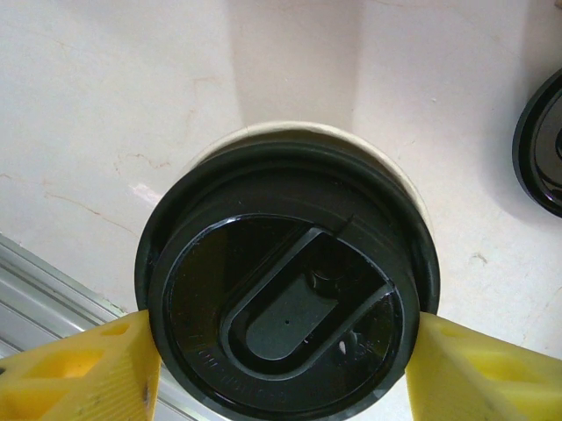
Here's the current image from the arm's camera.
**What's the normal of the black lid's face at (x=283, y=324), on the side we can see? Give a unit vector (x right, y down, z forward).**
(-0.05, 0.23, -0.97)

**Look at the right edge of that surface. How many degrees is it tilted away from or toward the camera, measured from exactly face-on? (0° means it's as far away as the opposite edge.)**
3° toward

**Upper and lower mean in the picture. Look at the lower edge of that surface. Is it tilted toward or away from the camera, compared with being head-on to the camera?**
away

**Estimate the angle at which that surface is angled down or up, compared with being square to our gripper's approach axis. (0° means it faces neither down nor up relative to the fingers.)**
13° up

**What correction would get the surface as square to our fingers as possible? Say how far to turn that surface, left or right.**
turn it 3° right

